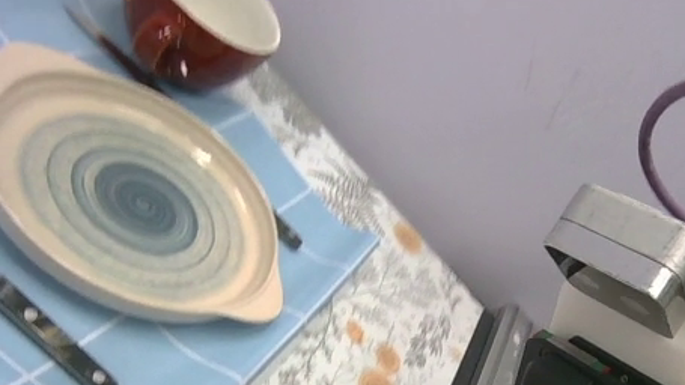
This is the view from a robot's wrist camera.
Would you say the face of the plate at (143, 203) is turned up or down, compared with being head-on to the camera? Up
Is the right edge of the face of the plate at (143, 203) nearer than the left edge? No
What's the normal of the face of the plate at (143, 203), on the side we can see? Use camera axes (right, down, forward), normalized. (0.62, -0.57, -0.53)
